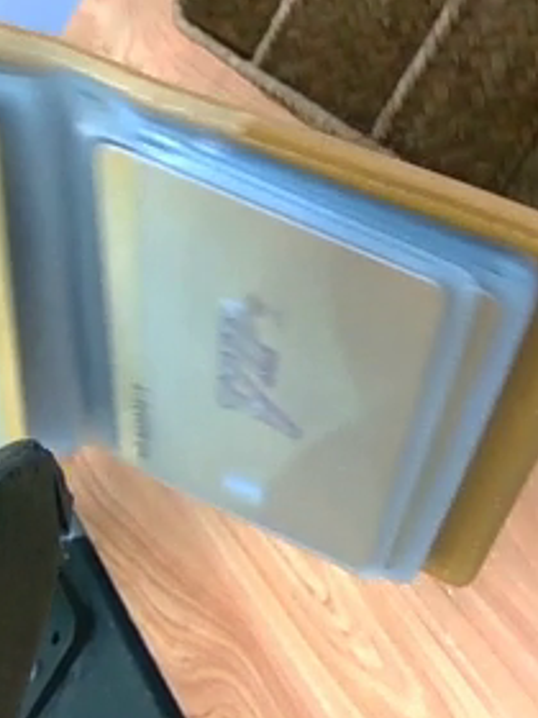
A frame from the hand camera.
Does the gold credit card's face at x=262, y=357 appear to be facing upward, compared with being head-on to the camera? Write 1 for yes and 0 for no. 0
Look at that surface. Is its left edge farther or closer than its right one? Farther
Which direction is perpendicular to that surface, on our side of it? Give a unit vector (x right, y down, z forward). (-0.44, 0.68, -0.59)
